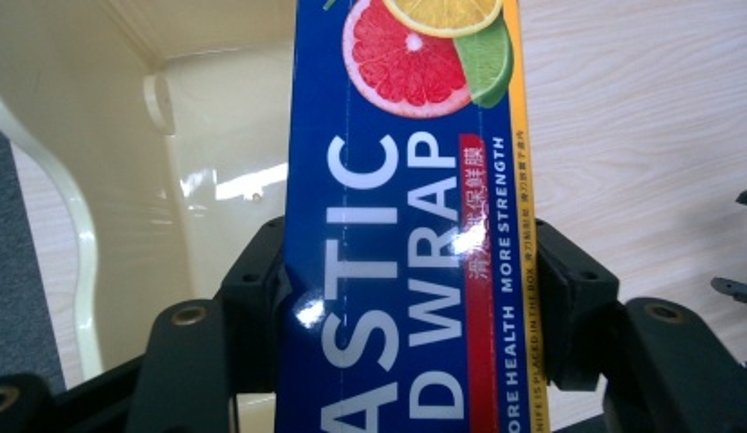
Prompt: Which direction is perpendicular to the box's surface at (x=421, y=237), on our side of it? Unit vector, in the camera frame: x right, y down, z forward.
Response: (0.02, -0.20, -0.98)

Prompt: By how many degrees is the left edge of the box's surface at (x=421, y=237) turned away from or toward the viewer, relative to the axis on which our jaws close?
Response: 0 deg.

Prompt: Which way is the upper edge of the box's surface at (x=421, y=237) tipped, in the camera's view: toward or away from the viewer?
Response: Away.

